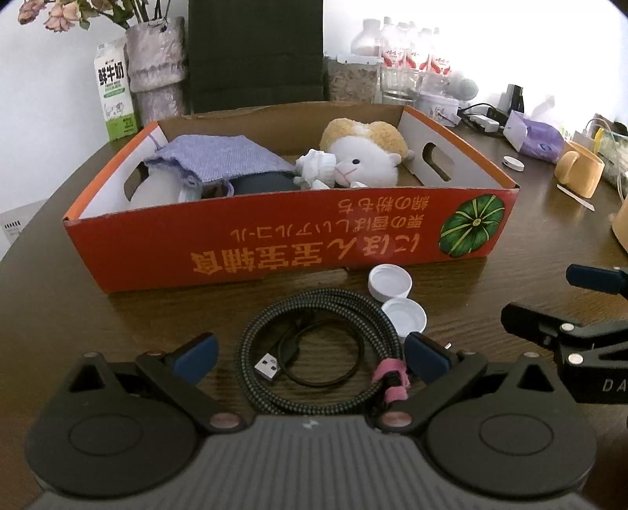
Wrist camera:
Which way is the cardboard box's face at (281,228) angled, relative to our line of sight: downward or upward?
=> Down
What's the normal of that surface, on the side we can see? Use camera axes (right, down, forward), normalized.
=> x=0.15, y=0.70, z=-0.69
